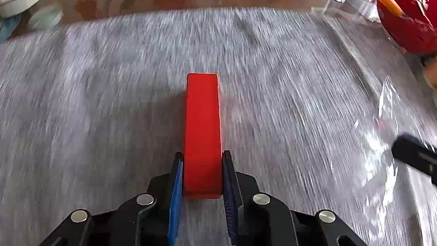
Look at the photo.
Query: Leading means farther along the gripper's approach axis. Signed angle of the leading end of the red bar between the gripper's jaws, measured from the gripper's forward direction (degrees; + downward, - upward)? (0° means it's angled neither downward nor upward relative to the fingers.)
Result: -43
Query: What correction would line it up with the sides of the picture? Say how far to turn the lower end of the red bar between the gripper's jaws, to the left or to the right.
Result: 0°
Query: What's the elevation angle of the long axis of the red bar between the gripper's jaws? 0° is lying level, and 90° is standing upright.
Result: 1°
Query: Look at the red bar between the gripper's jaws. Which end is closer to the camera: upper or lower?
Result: The lower end
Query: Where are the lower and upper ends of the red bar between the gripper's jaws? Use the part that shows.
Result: (x=203, y=198) and (x=203, y=73)
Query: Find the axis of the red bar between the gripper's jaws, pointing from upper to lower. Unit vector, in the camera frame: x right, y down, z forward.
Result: [0.03, 0.89, -0.45]
